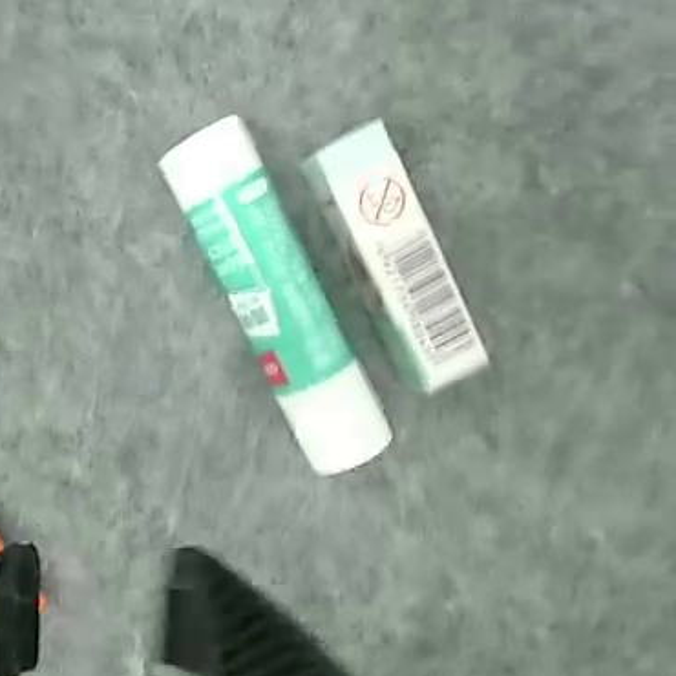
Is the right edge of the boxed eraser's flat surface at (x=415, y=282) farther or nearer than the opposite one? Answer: farther
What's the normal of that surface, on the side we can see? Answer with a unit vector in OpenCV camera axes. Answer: x=0.29, y=0.06, z=-0.96
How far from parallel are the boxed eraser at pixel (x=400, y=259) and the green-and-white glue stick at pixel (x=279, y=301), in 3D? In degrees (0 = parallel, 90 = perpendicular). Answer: 1°
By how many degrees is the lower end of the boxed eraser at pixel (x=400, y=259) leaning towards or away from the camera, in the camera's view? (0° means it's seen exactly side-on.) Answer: 7° away
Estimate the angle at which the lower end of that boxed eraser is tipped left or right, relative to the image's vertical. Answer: 25° right
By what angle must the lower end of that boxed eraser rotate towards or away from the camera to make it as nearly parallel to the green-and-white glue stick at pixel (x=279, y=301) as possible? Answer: turn it 1° towards the camera
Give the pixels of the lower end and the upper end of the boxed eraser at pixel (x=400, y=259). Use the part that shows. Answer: (x=458, y=382) and (x=342, y=135)
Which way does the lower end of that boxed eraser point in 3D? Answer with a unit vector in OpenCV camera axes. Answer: x=0.43, y=0.89, z=0.17
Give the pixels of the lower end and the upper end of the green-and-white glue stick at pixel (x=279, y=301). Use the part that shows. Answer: (x=361, y=464) and (x=196, y=132)
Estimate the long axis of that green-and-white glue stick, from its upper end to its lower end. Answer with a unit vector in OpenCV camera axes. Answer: x=0.43, y=0.89, z=0.15
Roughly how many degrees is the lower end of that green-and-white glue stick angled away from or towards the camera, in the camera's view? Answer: 5° away
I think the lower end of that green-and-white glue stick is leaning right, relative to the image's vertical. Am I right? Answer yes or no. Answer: yes
